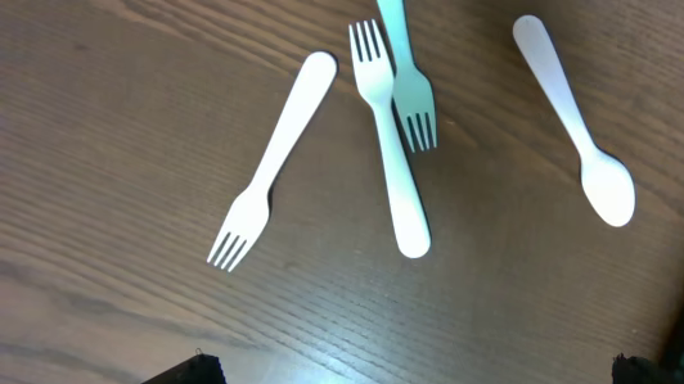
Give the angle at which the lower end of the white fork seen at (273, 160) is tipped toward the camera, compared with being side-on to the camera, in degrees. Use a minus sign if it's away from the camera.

2

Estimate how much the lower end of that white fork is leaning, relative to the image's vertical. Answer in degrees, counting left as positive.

26

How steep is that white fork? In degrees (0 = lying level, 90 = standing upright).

0°.

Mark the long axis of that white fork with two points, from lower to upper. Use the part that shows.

(222, 268) and (326, 52)

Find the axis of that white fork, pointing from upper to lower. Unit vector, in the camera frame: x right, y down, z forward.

x=-0.43, y=0.90, z=-0.03

